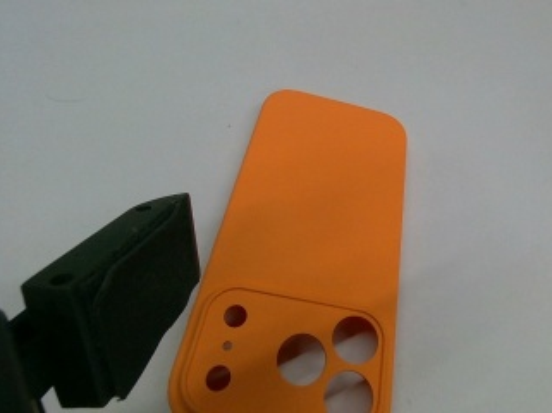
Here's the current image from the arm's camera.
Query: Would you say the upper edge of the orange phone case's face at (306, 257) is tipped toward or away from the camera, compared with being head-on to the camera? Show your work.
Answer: Normal (right, down, forward): [0.05, -0.49, -0.87]
Result: away from the camera
